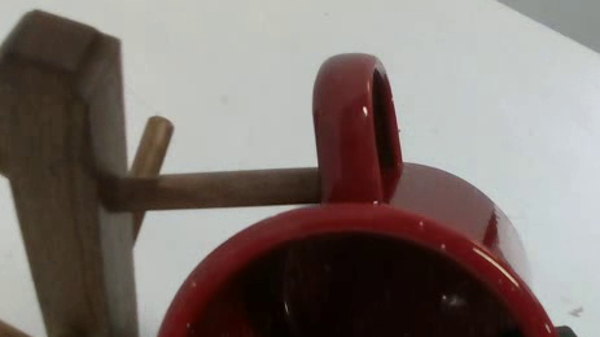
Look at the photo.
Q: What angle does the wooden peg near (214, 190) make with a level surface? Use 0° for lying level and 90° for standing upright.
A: 25°
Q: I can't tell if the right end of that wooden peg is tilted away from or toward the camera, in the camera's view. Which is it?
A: toward the camera
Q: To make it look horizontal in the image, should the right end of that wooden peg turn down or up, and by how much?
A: turn it down by 3°
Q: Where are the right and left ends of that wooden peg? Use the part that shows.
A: (319, 185) and (101, 196)
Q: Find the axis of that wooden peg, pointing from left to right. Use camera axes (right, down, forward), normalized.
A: x=0.95, y=-0.06, z=-0.30
